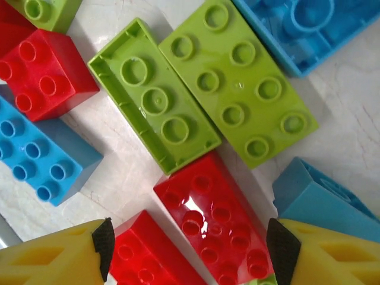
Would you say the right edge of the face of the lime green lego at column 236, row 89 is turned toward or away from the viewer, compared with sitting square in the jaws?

toward

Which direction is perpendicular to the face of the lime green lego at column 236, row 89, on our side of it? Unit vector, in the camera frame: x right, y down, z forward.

(-0.18, 0.25, -0.95)

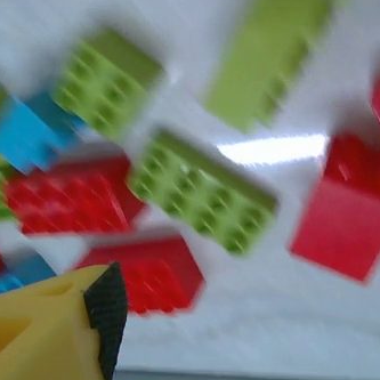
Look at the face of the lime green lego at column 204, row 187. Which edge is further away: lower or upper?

lower

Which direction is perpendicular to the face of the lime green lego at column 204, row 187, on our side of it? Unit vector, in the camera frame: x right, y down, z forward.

(-0.37, 0.49, -0.79)

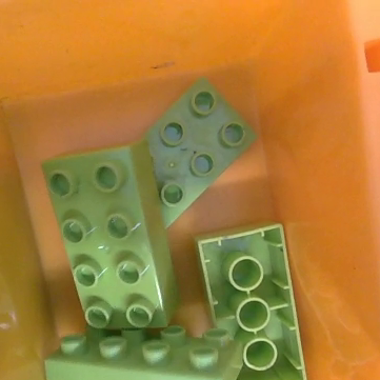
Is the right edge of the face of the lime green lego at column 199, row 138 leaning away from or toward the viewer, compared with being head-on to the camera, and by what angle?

away by 5 degrees

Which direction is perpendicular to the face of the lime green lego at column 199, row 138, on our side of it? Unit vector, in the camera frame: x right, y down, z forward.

(0.06, 0.02, -1.00)

